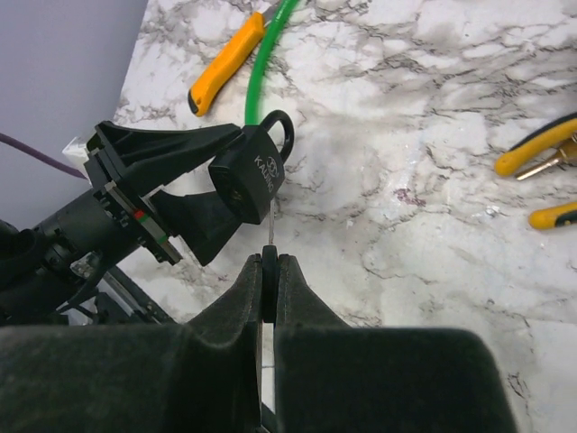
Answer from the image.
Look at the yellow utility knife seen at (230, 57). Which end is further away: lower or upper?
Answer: Lower.
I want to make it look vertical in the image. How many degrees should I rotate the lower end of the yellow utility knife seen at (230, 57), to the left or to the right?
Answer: Turn it 40 degrees right.
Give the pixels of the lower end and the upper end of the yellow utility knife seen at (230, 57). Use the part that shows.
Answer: (188, 109) and (275, 3)
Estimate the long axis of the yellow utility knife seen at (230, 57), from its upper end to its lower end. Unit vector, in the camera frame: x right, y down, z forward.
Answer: [-0.70, 0.64, 0.33]
